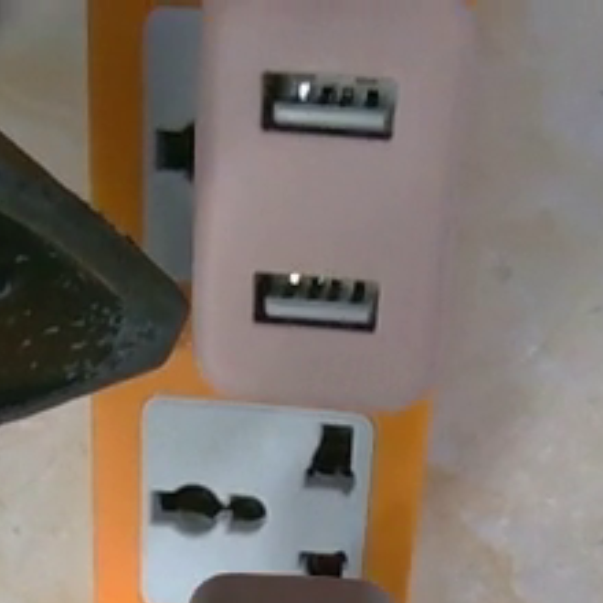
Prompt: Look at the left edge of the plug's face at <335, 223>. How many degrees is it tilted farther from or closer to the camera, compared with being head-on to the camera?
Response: farther by 5 degrees

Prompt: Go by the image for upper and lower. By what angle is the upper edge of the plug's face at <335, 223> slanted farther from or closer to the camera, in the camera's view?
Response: closer by 7 degrees

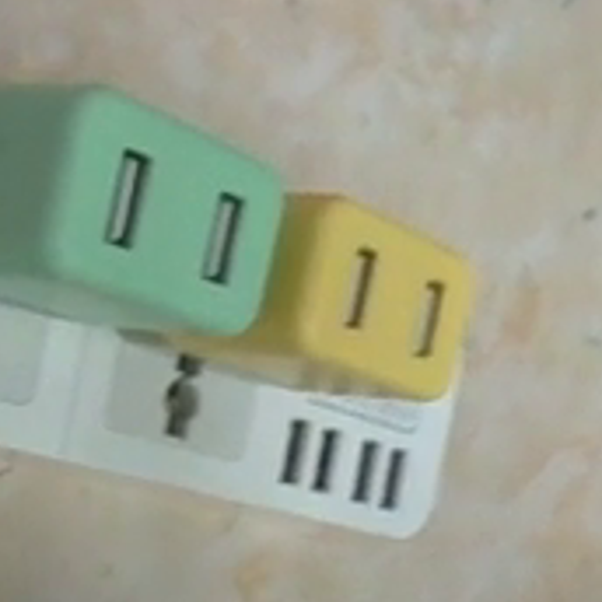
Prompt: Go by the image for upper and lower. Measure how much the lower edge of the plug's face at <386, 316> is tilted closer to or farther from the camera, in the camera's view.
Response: farther by 6 degrees

